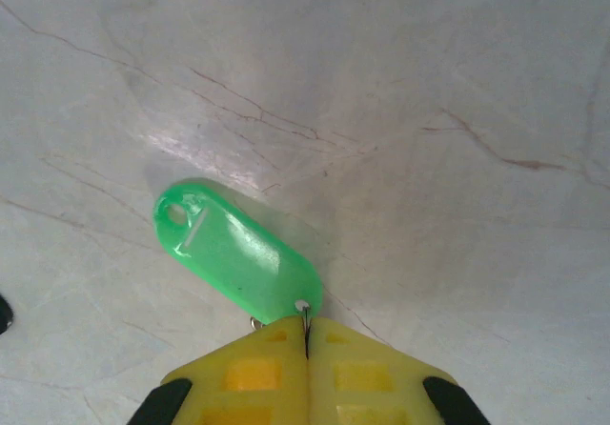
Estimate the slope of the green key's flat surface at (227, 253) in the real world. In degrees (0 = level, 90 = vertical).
7°
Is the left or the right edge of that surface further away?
left
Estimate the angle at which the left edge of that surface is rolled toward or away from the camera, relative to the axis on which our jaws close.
7° away
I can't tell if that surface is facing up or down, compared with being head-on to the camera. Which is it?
down
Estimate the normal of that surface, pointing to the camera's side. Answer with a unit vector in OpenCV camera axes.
x=-0.11, y=0.38, z=-0.92
